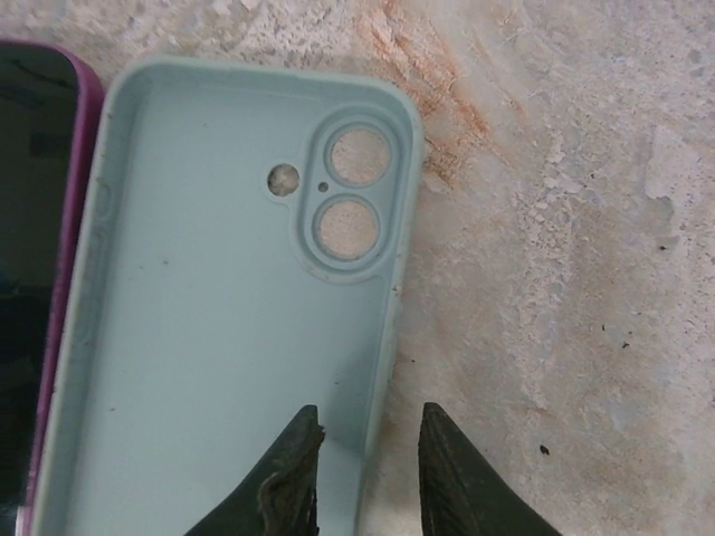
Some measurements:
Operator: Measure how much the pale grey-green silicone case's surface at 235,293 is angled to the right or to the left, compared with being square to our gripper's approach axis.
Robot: left by 2 degrees
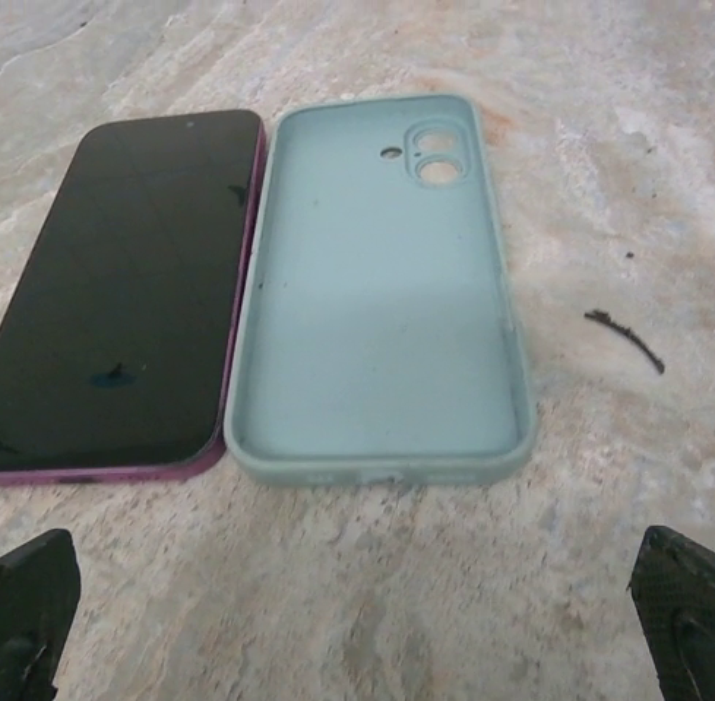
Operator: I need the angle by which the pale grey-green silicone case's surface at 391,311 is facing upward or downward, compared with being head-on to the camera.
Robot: up by 40 degrees
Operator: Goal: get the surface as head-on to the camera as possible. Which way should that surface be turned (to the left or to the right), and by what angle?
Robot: turn it right by 1 degree
